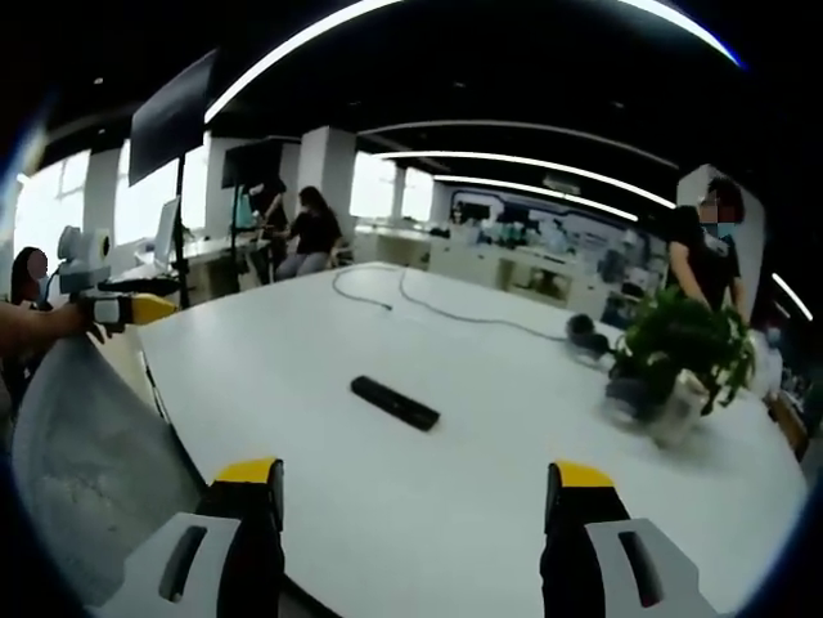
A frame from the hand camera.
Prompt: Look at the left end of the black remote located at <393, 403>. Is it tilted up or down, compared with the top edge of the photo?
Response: Up.

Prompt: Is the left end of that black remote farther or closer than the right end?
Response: Farther.

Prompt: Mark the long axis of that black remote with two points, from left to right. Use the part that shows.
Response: <352, 380> and <435, 424>

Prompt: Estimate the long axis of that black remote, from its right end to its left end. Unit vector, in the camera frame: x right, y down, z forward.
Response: (-0.82, -0.26, 0.50)

